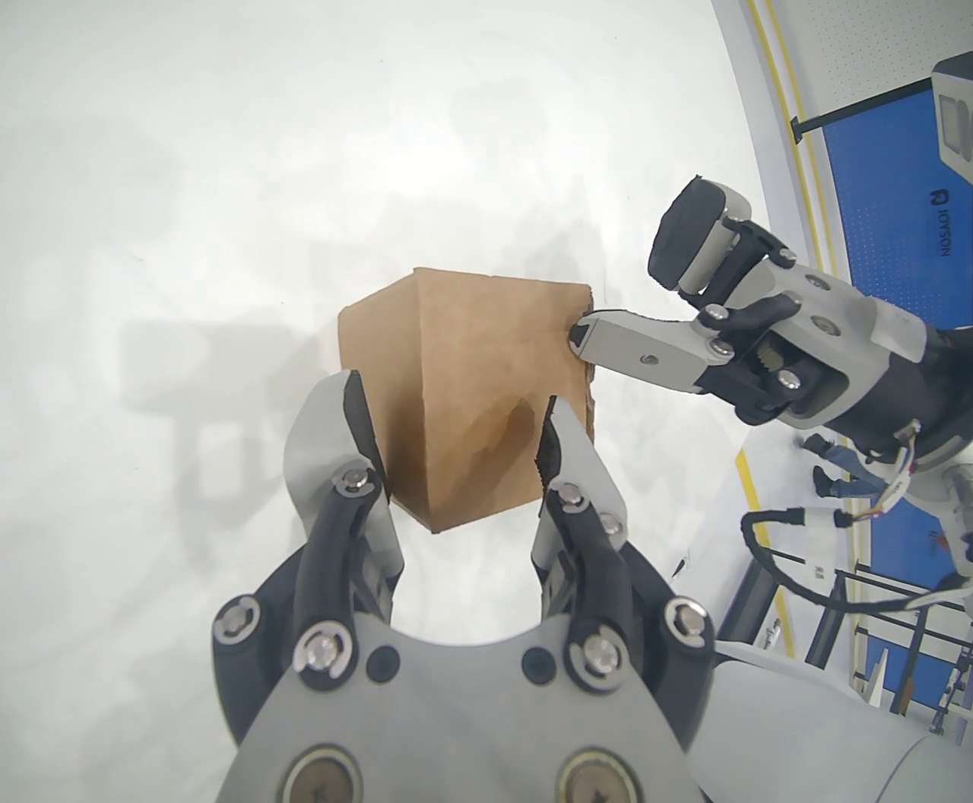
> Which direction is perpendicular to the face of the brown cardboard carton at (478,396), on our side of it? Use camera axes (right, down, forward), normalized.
[0.59, 0.08, -0.80]
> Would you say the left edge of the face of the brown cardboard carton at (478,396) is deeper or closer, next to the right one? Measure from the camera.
closer
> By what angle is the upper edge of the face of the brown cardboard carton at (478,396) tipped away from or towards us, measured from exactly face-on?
5 degrees towards us
